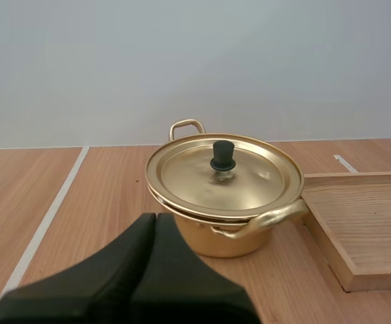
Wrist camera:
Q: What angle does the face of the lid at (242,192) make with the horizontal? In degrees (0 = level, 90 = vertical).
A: 1°
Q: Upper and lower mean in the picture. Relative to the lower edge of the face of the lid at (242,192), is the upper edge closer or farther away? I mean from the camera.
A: Farther away
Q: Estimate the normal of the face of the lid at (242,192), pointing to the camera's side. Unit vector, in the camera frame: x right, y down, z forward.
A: (0.01, -0.87, -0.50)
